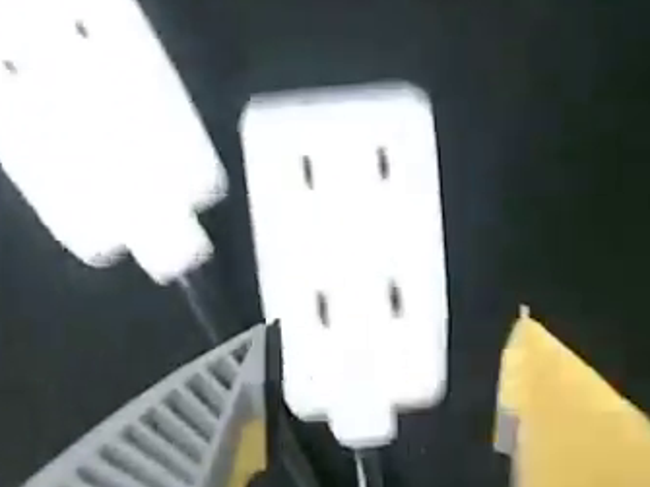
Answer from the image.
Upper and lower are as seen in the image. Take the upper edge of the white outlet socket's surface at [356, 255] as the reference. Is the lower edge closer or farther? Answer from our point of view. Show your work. Normal (right, down, forward): (0.10, 0.14, -0.99)
Result: farther
